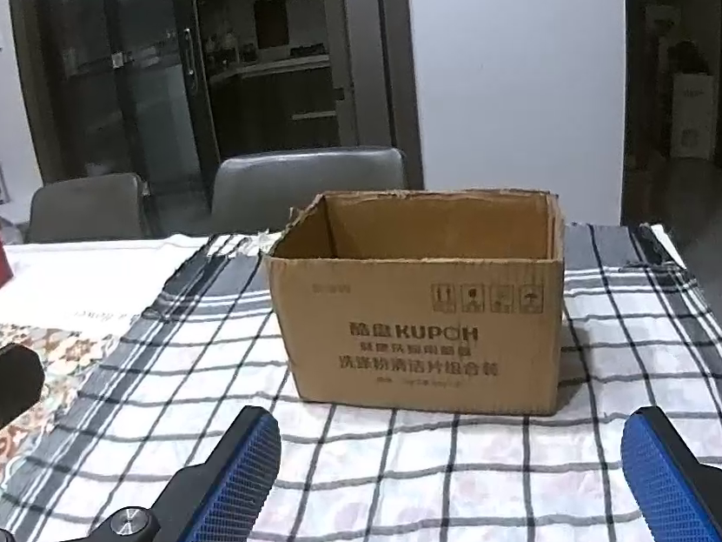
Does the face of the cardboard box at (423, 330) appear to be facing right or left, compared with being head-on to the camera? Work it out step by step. Normal (right, down, forward): (-0.29, 0.48, -0.83)
Result: Left.
